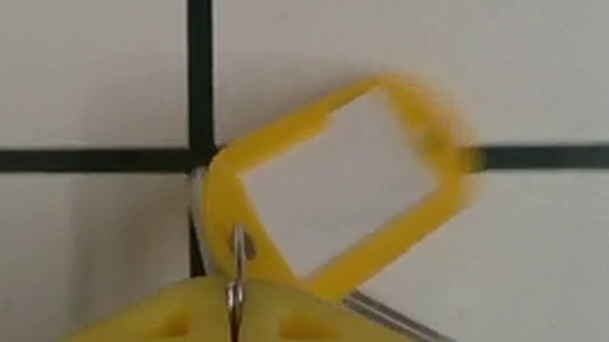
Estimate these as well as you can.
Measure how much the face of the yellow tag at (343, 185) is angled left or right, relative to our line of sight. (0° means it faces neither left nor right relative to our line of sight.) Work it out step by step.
Normal (right, down, forward): [0.08, 0.11, -0.99]
Result: 7° right
